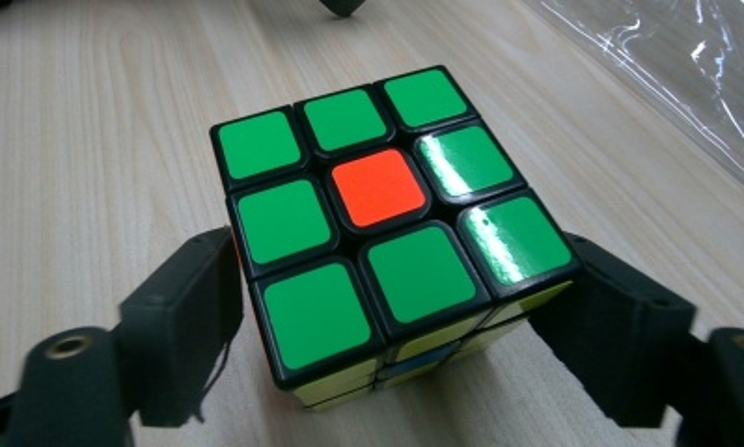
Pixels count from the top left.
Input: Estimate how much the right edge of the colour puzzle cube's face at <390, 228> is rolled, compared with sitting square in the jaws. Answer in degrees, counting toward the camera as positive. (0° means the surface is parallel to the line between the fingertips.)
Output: 1
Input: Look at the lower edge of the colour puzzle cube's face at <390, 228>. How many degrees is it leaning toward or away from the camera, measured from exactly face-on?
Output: 27 degrees toward
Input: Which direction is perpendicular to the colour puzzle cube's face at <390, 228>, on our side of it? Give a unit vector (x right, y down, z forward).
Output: x=0.04, y=-0.47, z=-0.88
